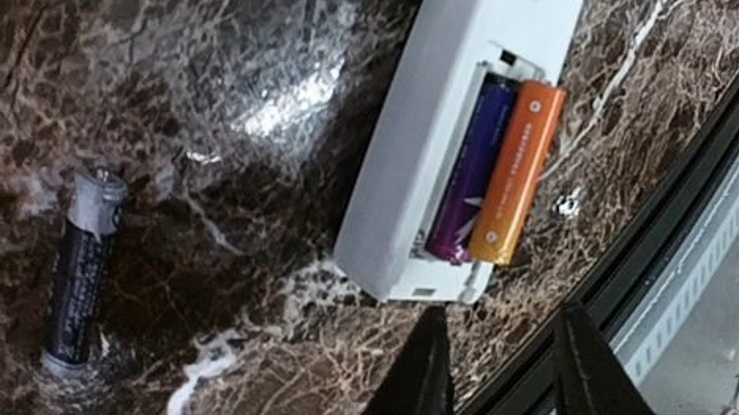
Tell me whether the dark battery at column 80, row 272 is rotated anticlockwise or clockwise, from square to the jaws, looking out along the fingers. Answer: clockwise
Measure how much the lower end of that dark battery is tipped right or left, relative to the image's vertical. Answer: 11 deg left
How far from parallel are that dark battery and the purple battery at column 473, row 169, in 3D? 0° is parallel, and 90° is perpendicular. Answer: 1 deg
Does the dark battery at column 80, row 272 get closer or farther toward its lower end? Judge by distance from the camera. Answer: farther
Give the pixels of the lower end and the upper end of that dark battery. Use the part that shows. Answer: column 64, row 376 and column 103, row 169
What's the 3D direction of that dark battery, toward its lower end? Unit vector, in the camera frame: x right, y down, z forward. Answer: [-0.33, 0.92, 0.19]
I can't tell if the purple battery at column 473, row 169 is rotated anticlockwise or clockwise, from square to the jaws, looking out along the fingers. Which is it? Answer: clockwise
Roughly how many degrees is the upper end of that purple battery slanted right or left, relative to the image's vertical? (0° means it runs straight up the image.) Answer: 19 deg right
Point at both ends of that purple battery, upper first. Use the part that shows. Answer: column 504, row 80 and column 442, row 259
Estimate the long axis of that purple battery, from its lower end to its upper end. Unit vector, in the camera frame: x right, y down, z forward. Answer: [0.32, -0.93, -0.19]
